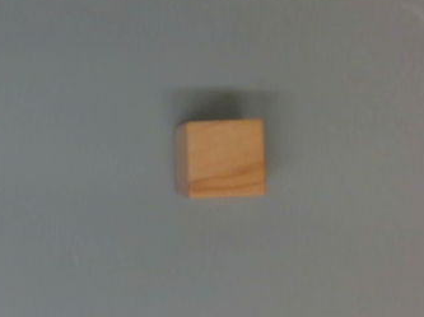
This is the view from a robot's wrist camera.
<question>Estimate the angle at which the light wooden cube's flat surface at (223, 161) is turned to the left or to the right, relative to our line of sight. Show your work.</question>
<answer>Normal (right, down, forward): x=0.21, y=-0.01, z=-0.98
Result: 13 deg to the right.</answer>
